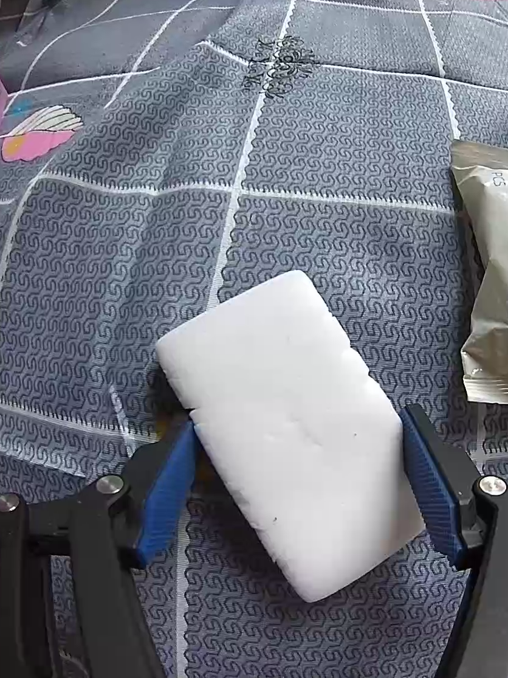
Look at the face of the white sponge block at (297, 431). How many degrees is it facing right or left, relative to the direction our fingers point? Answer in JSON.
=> {"direction": "right", "degrees": 6}
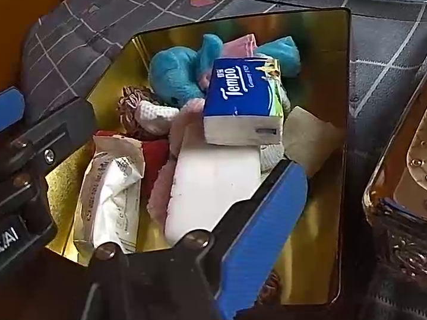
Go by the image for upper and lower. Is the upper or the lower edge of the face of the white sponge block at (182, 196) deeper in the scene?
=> Upper.
